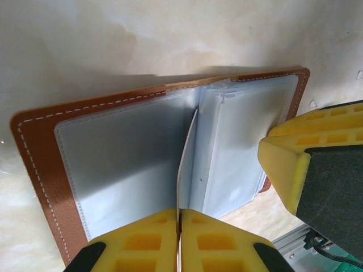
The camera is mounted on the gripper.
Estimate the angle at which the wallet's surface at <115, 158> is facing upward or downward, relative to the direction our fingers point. 6 deg down
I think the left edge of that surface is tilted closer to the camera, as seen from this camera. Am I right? yep
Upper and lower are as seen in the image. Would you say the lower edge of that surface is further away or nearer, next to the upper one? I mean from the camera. further away
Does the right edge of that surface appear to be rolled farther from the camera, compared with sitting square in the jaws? yep
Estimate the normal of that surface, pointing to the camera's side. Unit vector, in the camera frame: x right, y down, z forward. x=0.48, y=0.47, z=-0.74
